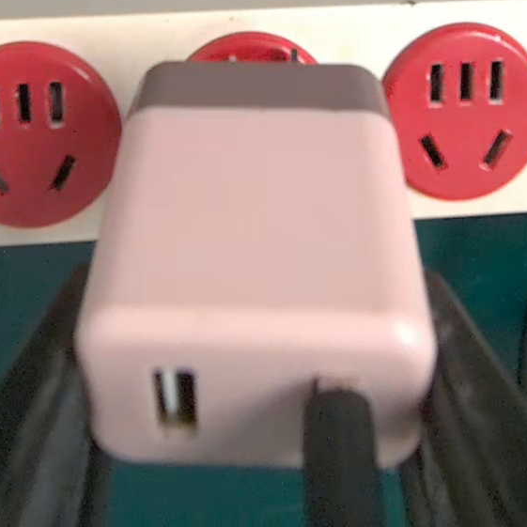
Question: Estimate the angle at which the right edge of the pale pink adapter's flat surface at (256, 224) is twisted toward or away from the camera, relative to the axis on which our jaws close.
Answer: Away from the camera by 2°

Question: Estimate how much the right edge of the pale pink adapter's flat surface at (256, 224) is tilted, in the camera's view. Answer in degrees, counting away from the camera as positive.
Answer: 2

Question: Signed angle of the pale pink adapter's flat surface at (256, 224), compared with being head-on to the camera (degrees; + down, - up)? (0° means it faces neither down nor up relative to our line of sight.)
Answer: -40

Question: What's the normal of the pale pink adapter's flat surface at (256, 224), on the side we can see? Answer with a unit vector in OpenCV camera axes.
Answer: (0.03, -0.61, -0.79)

